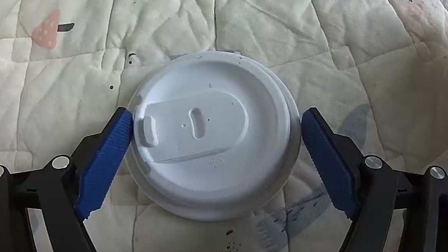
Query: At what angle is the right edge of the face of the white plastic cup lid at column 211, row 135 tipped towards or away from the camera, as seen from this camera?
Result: towards the camera by 2°
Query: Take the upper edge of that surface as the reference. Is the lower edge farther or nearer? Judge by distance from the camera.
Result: nearer
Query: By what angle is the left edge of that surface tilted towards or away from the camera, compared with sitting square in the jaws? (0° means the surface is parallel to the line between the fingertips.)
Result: away from the camera by 2°
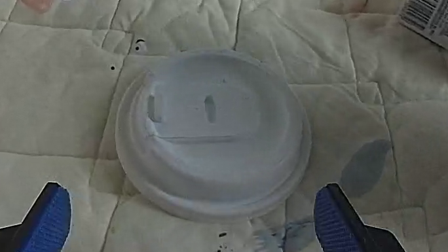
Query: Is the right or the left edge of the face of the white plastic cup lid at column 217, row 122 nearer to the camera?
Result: the left edge
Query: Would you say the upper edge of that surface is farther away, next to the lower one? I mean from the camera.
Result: yep
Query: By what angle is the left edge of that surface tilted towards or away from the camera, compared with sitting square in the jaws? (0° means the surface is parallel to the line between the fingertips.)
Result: towards the camera by 6°
